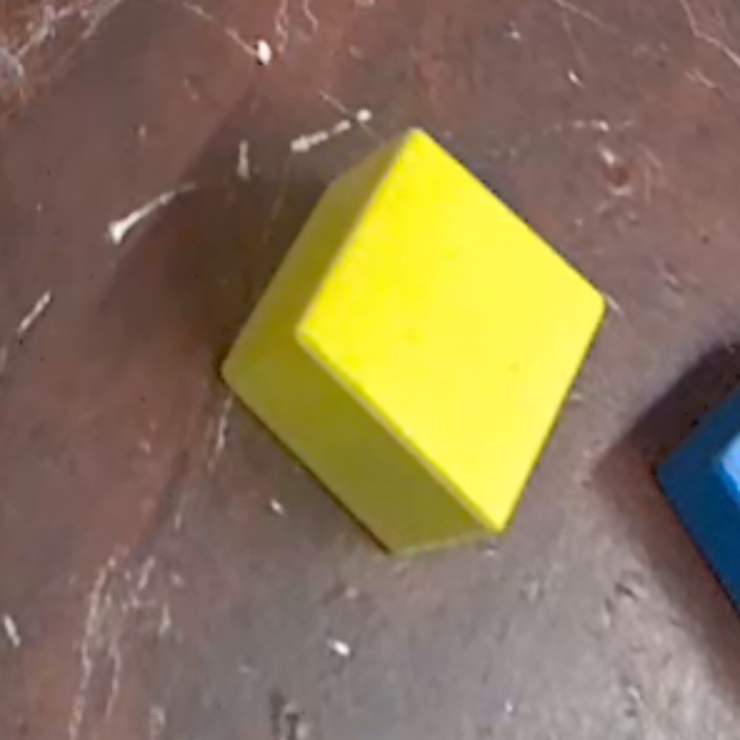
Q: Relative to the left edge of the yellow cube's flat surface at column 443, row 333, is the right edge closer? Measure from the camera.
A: No
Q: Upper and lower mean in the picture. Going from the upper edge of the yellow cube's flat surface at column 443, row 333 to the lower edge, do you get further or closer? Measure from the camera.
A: Closer
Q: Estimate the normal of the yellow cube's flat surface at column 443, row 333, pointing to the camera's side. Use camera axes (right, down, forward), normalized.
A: x=0.40, y=-0.13, z=-0.91
